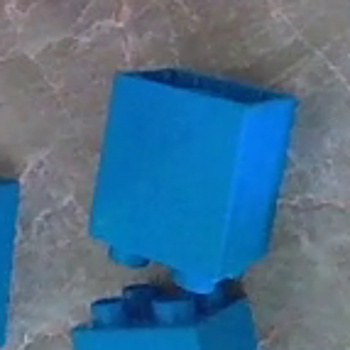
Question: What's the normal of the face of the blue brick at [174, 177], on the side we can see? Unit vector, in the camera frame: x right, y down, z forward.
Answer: x=-0.41, y=0.13, z=-0.90

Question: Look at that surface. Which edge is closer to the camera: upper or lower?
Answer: Upper.

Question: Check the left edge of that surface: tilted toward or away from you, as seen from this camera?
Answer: Away.

